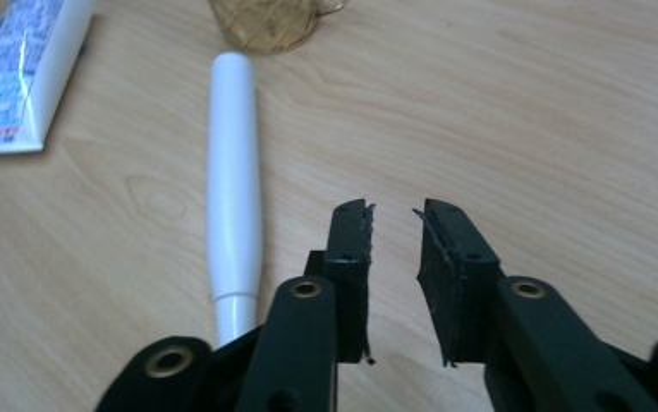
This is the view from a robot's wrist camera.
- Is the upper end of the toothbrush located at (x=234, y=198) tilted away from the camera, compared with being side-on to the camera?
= yes
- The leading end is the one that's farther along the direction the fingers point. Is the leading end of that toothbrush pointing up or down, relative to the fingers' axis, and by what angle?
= up by 46 degrees
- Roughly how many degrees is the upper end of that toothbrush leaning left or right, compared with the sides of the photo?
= left by 2 degrees
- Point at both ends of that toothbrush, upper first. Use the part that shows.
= (x=230, y=51) and (x=239, y=343)
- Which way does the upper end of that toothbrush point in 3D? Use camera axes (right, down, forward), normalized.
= x=-0.14, y=-0.88, z=0.45
